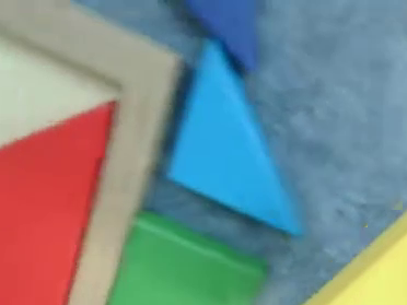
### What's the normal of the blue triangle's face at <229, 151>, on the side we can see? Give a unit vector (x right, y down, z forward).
[-0.24, 0.20, -0.95]

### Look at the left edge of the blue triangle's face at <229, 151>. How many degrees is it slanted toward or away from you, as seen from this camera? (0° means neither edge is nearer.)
12 deg away

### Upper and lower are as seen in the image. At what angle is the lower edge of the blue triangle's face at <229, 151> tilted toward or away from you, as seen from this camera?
12 deg away

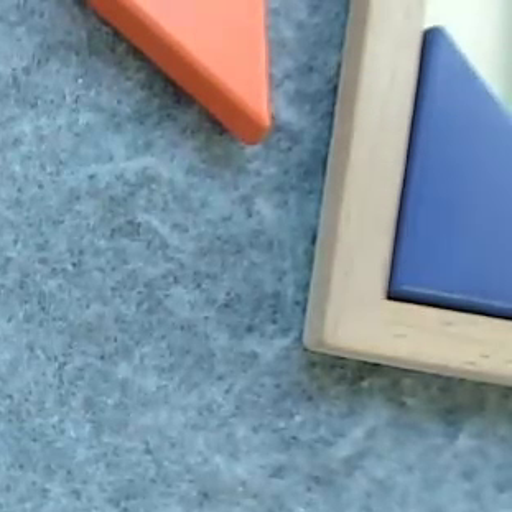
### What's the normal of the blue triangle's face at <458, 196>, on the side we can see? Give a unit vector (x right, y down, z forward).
[0.31, -0.23, -0.92]

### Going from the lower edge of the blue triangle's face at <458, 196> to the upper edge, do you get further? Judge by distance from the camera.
yes

